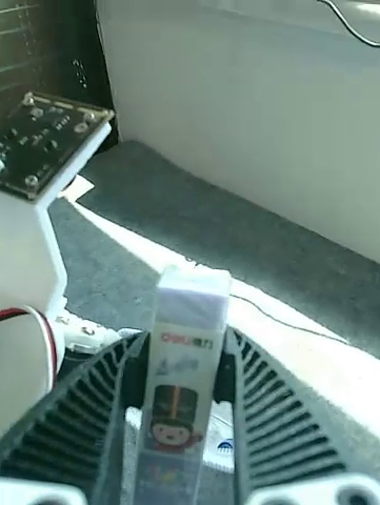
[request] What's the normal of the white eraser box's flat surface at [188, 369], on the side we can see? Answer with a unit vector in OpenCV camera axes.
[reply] x=-0.08, y=0.24, z=-0.97
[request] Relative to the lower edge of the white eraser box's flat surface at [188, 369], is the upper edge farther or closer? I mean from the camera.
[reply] Closer
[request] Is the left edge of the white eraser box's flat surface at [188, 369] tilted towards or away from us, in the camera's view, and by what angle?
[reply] Away by 5 degrees
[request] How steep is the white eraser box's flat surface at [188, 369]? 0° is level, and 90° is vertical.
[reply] 63 degrees
